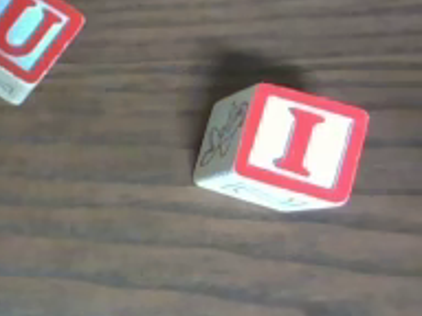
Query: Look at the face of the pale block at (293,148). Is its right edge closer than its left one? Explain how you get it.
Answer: Normal (right, down, forward): [0.36, -0.14, -0.92]
Result: No
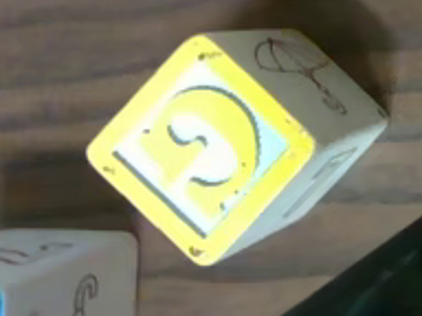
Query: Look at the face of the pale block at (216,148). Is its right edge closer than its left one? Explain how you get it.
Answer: Normal (right, down, forward): [-0.54, 0.17, -0.82]
Result: Yes
